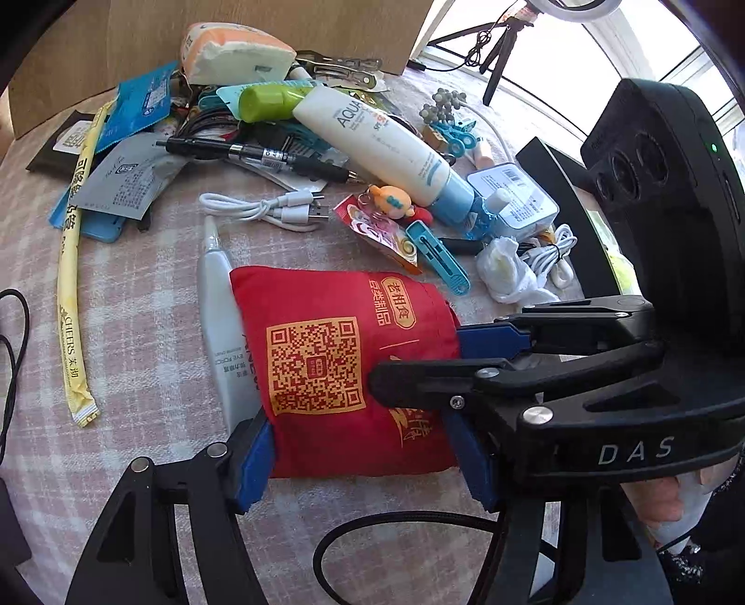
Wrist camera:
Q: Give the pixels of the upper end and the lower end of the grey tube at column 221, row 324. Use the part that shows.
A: column 208, row 216 and column 247, row 429
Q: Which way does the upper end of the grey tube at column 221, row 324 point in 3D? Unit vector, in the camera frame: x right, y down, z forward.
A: [-0.31, -0.92, 0.24]
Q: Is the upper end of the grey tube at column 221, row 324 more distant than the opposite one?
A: Yep.
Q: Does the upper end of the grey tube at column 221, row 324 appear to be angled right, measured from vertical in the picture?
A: Nope.
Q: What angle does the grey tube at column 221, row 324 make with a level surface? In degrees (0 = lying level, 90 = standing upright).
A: 1 degree.
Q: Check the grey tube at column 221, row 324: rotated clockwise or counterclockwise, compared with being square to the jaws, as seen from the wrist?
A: Counterclockwise.
